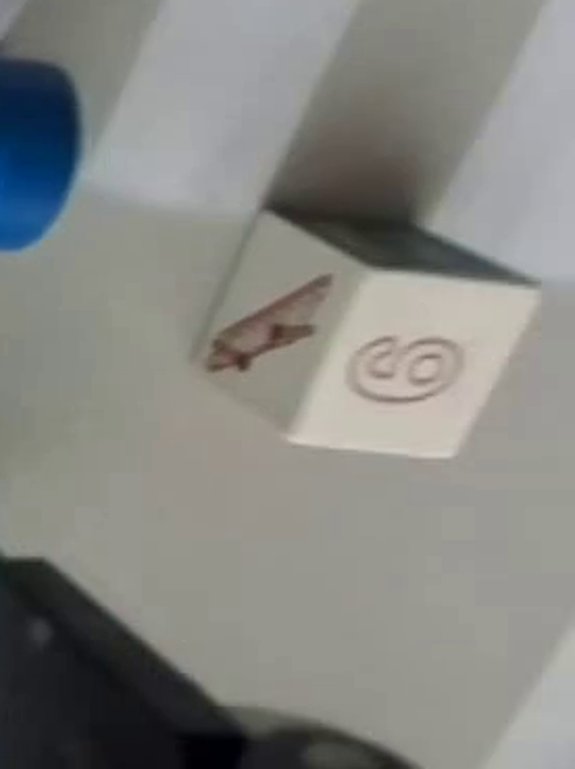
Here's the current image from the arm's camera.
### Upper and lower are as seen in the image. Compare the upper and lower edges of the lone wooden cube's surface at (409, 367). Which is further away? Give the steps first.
Normal (right, down, forward): [0.50, 0.45, -0.74]
Result: Lower

